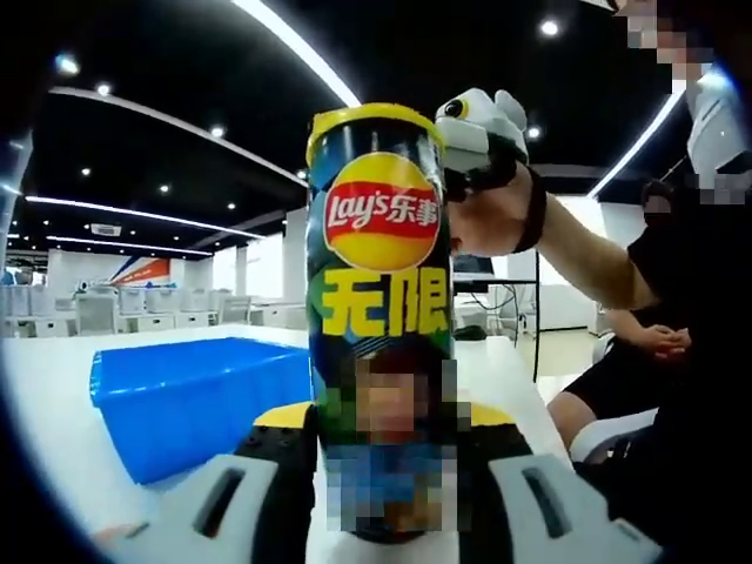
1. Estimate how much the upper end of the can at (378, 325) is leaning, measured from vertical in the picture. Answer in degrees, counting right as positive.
-2
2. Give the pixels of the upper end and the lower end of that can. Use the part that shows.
(373, 103) and (386, 541)
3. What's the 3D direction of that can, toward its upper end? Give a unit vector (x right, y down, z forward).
[-0.02, -0.99, 0.11]
